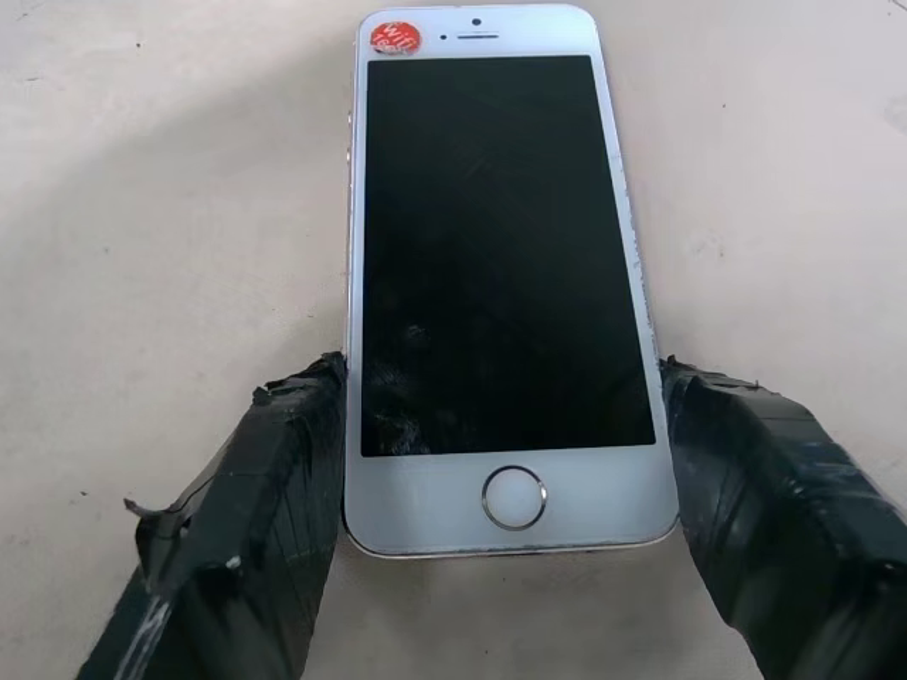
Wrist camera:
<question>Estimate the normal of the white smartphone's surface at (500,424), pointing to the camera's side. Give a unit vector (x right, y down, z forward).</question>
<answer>(-0.02, -0.35, -0.94)</answer>
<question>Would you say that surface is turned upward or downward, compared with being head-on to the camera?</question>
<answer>up</answer>
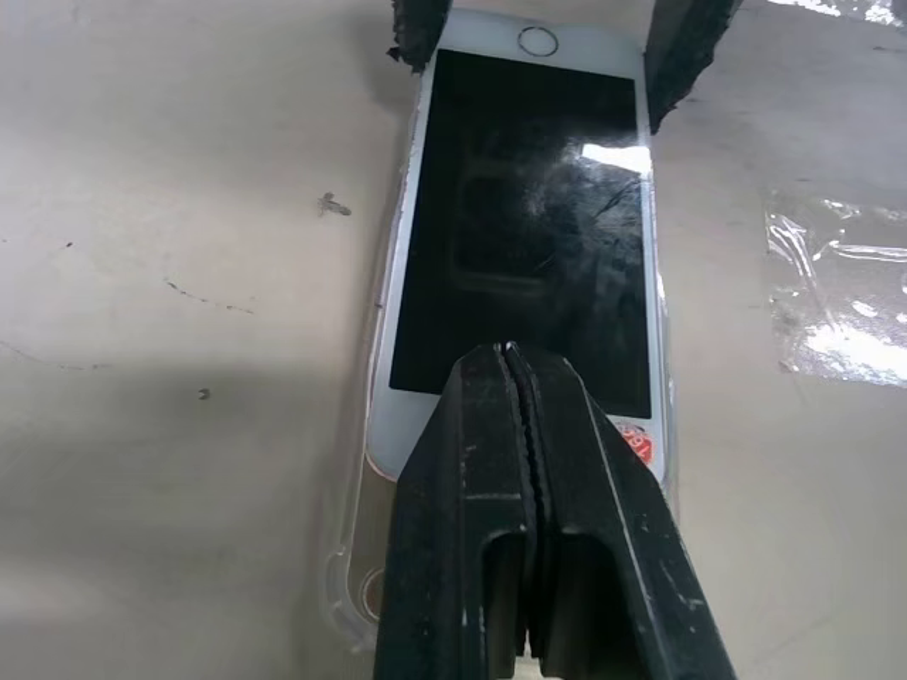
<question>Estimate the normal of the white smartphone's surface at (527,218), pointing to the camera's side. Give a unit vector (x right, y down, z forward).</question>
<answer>(0.08, -0.35, -0.93)</answer>
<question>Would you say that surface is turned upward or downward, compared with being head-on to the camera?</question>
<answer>up</answer>
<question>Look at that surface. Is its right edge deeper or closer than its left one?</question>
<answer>deeper</answer>
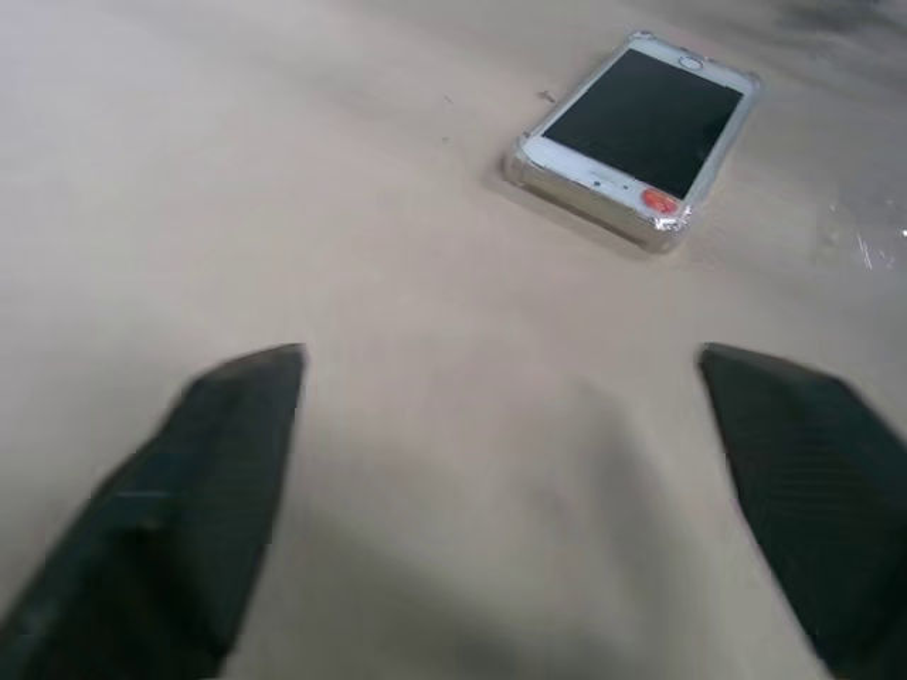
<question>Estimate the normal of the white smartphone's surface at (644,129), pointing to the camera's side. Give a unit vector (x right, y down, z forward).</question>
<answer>(0.13, -0.60, -0.79)</answer>
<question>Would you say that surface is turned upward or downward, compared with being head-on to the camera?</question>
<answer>up</answer>
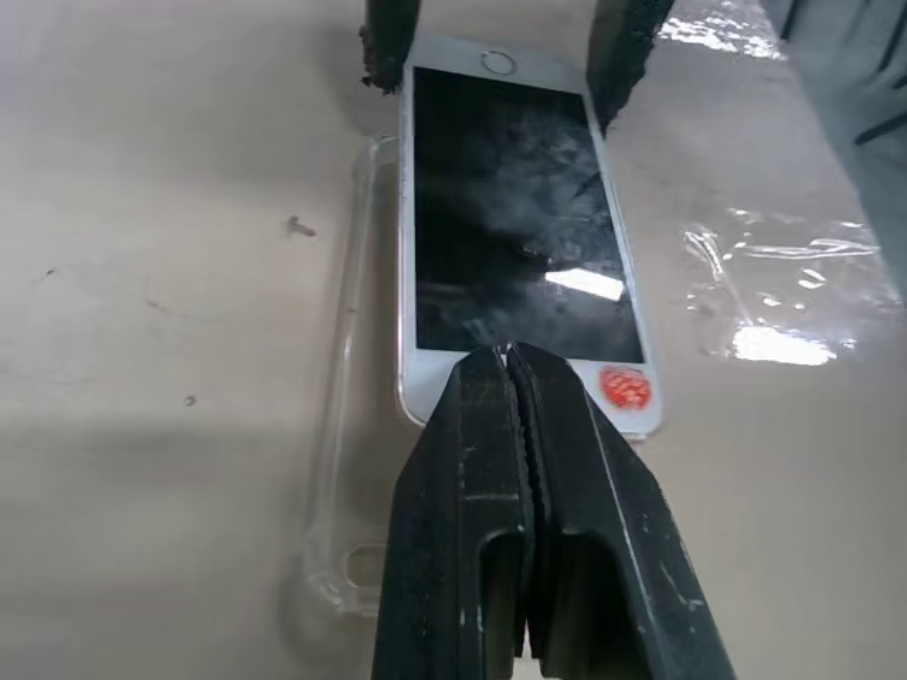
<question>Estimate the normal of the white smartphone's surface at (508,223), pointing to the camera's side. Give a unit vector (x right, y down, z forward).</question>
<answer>(0.21, -0.46, -0.86)</answer>
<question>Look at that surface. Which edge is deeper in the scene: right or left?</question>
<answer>right</answer>
